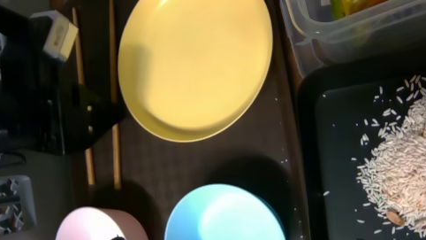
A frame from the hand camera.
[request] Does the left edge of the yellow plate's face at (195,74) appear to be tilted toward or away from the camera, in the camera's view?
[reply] Away.
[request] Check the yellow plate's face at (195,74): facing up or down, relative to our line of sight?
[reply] Up.
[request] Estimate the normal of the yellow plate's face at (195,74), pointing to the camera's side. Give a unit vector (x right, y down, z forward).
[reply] [-0.46, -0.11, -0.88]
